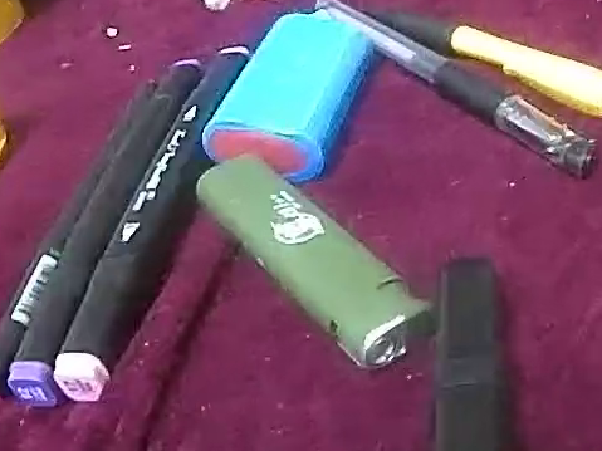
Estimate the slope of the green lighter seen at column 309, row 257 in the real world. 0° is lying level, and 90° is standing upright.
5 deg.
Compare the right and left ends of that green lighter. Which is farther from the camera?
The left end.
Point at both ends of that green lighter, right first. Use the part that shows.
column 406, row 350 and column 213, row 163
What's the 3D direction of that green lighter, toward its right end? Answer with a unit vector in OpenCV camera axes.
[0.52, 0.49, -0.70]
